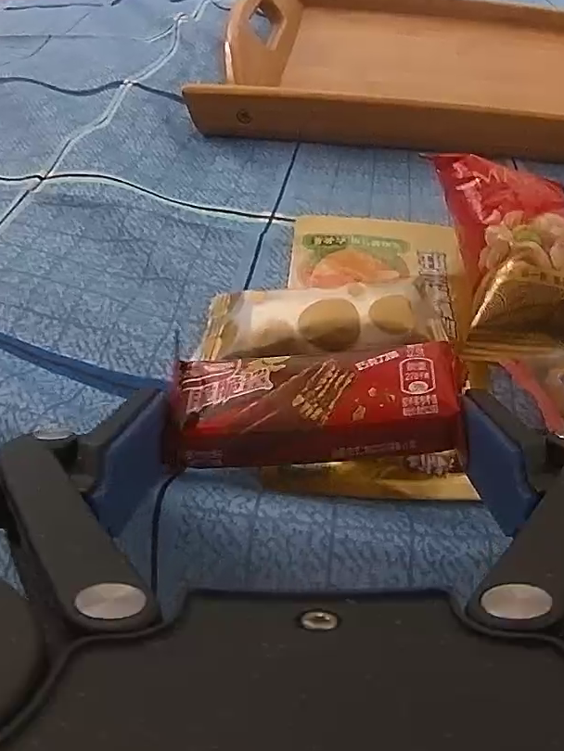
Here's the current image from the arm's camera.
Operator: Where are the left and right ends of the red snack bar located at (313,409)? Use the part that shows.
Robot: (165,416) and (460,396)
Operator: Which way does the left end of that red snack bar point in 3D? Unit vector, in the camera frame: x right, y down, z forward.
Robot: [-1.00, 0.06, 0.06]
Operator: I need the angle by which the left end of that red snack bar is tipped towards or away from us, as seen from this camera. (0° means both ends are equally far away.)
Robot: away by 1 deg
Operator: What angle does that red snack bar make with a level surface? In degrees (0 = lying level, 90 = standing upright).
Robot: 5 deg
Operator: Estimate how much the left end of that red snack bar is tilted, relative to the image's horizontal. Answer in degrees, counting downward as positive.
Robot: 4
